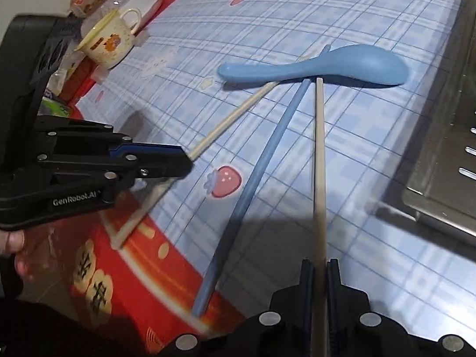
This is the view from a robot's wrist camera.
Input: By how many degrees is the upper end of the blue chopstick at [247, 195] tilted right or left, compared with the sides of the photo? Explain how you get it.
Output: Ends: upper [308, 78]; lower [196, 315]
Result: 25 degrees right
